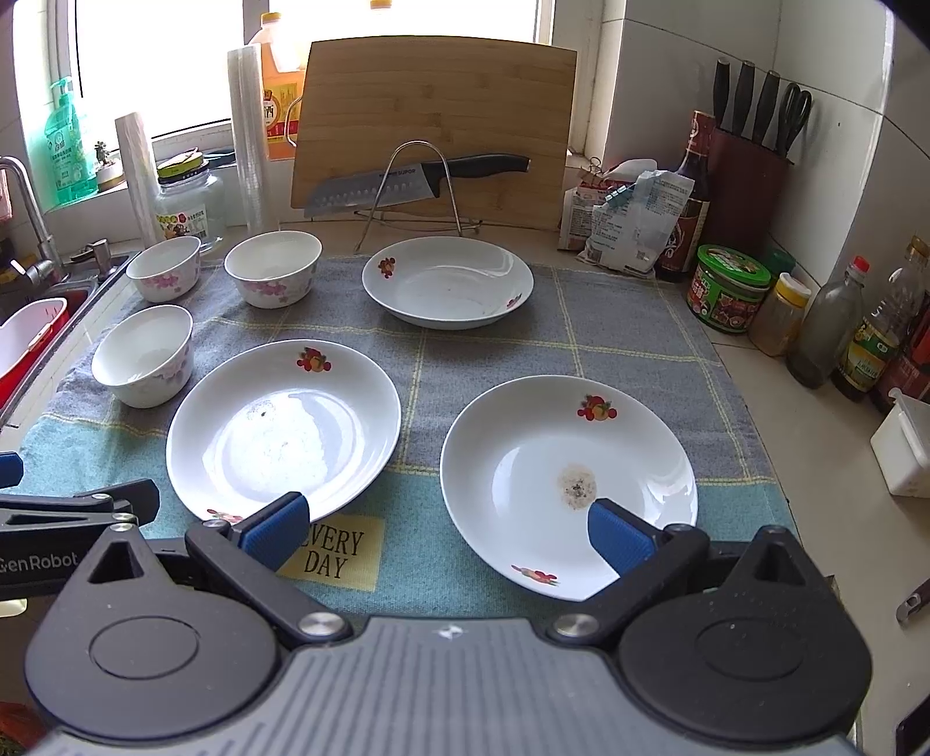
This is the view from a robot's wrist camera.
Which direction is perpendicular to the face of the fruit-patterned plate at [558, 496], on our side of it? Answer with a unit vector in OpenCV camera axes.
[0.04, -0.73, -0.69]
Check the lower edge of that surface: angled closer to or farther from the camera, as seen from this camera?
closer
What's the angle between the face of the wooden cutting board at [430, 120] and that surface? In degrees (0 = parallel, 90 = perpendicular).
68°
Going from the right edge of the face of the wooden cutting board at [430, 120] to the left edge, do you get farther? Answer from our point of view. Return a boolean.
true
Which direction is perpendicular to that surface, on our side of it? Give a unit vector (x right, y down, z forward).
[-0.08, 0.35, -0.93]
